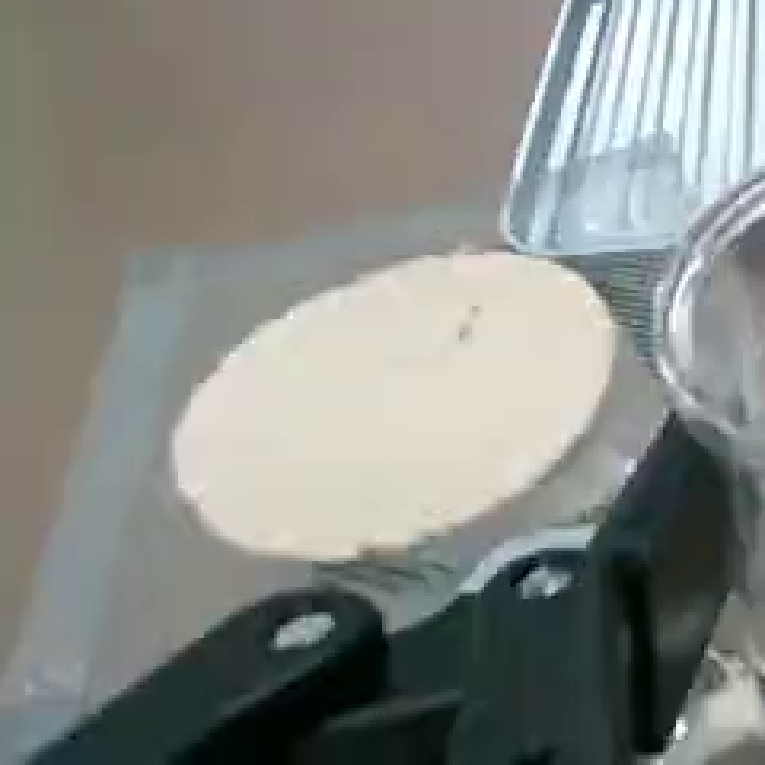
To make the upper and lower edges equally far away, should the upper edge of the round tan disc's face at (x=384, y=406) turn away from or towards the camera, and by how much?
Turn it 47° towards the camera
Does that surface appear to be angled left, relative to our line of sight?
Yes
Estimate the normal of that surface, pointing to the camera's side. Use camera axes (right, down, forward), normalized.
[-0.27, -0.72, -0.64]
